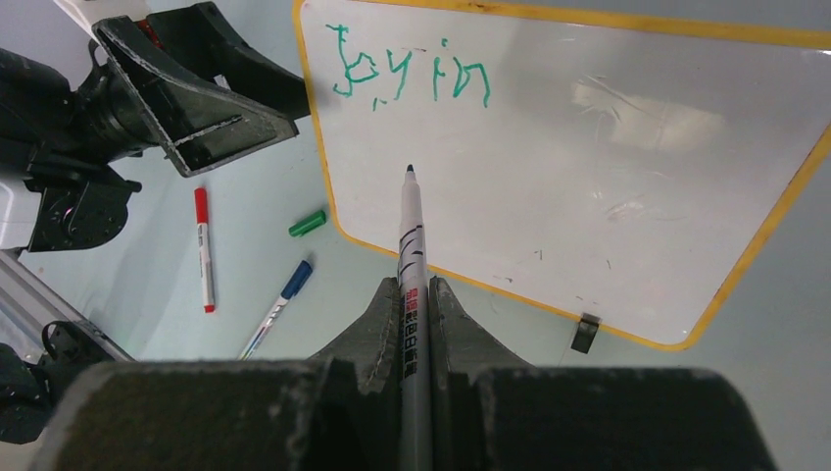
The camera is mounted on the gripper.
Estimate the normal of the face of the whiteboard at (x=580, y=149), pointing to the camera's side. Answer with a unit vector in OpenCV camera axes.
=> (-0.45, 0.58, -0.68)
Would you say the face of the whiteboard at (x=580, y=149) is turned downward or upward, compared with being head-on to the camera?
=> Downward.
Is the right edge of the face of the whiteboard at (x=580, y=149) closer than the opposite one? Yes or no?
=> Yes.
